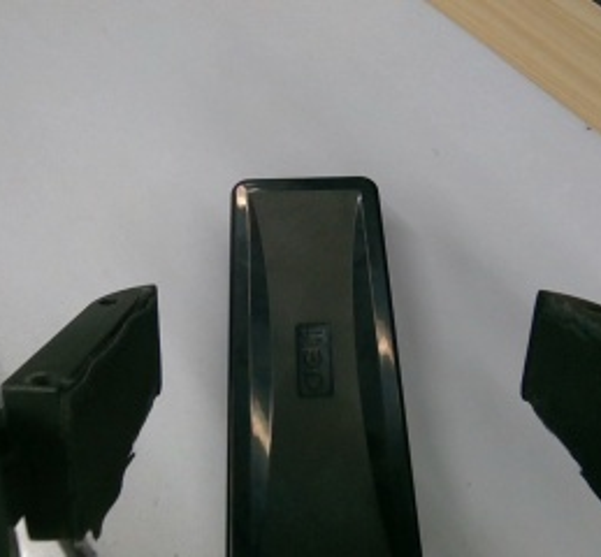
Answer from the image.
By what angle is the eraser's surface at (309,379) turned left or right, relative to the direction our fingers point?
Left by 2°
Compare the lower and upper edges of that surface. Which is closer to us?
The lower edge
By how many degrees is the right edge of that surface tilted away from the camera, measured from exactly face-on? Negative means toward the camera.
1
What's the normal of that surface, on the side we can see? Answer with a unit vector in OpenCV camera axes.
x=0.00, y=-0.39, z=-0.92
